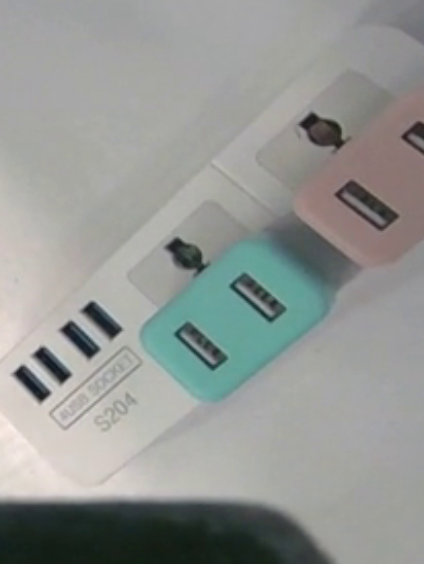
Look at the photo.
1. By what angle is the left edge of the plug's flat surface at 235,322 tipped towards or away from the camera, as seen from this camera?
6° away from the camera.
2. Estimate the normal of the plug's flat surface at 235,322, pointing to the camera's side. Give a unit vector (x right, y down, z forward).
x=-0.12, y=0.03, z=-0.99
